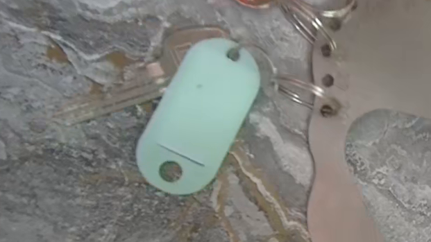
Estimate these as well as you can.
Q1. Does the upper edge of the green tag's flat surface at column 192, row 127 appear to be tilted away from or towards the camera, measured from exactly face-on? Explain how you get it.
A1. Normal (right, down, forward): [-0.13, -0.17, -0.98]
Result: away from the camera

